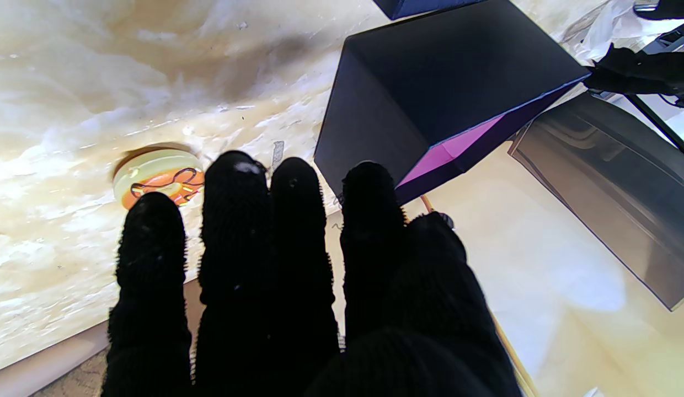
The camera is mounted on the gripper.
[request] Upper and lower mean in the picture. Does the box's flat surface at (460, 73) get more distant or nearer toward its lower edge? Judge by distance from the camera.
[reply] nearer
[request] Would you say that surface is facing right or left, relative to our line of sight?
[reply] right
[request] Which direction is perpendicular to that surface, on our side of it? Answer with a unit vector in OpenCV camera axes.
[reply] x=0.18, y=-0.41, z=-0.89
